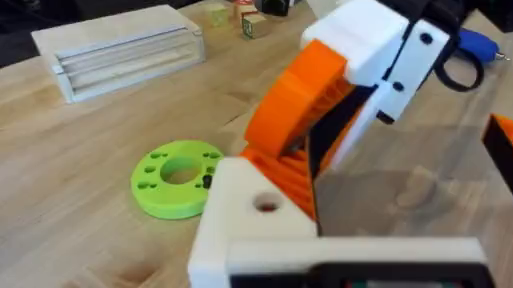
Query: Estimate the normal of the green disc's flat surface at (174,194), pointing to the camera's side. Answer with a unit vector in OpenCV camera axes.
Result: x=-0.04, y=-0.73, z=-0.68
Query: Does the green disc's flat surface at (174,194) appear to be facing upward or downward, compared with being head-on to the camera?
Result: Upward
